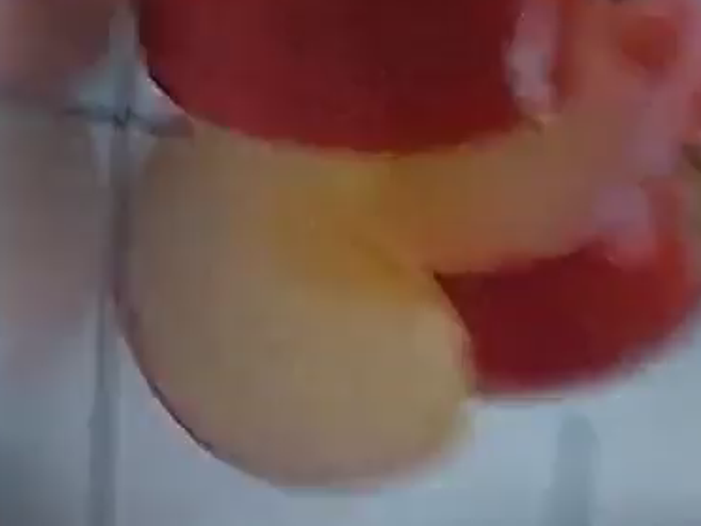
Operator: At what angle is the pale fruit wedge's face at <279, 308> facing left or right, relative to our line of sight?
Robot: Left by 7°.
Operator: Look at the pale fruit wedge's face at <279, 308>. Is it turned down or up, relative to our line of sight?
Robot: Down.
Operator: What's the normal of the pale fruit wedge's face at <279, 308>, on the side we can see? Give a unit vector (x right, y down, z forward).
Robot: x=-0.06, y=0.24, z=-0.97
